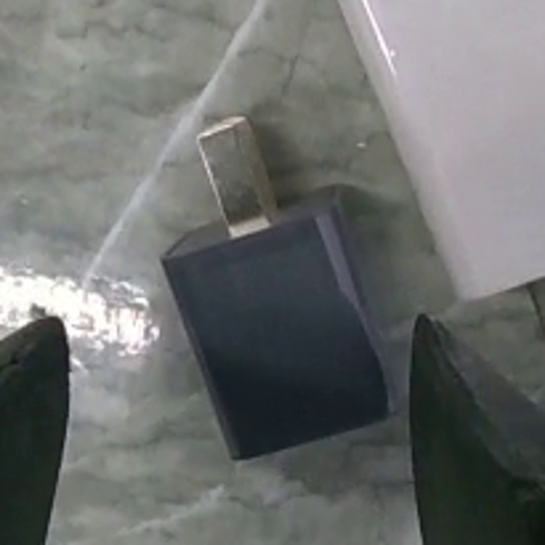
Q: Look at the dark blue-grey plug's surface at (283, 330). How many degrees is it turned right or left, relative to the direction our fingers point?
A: Left by 6 degrees.
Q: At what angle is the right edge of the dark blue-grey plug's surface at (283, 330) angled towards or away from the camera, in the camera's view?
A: Towards the camera by 5 degrees.
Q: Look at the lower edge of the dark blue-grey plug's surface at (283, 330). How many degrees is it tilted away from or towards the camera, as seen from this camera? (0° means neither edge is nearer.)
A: Away from the camera by 16 degrees.
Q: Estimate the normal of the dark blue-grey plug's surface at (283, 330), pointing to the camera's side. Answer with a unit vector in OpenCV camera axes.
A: [-0.09, 0.22, -0.97]
